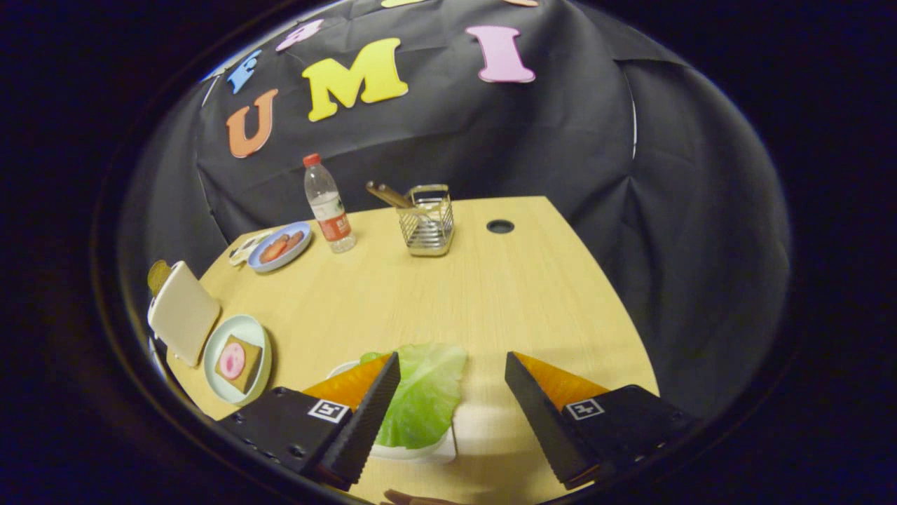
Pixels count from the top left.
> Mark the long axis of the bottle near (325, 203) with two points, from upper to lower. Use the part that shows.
(310, 154) and (346, 251)
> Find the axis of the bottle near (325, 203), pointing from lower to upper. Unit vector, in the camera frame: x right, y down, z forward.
[-0.13, -0.82, -0.56]
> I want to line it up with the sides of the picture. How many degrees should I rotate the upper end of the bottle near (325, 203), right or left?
Turn it right by 21 deg.
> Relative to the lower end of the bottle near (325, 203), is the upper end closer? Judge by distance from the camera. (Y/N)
Y
